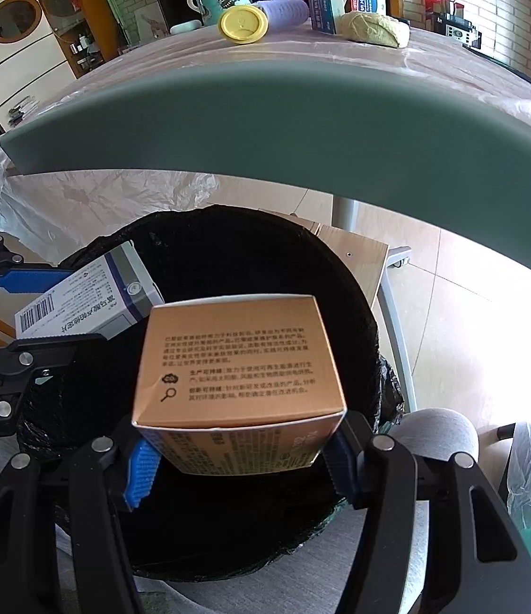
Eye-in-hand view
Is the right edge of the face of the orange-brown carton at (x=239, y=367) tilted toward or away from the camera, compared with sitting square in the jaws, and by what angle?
toward by 4°
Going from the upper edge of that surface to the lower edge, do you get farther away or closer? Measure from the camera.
closer
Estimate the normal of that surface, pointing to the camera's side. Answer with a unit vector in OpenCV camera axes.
x=0.00, y=-0.68, z=-0.74
